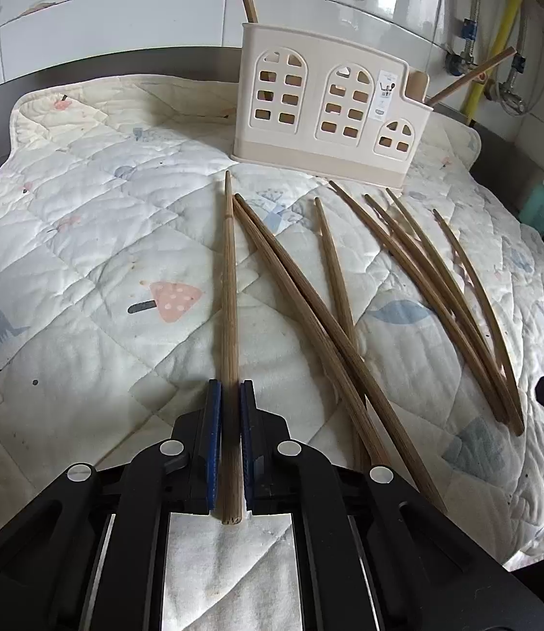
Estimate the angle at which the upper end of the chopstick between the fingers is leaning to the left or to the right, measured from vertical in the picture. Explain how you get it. Ends: upper [228, 170]; lower [231, 524]
Result: 0°
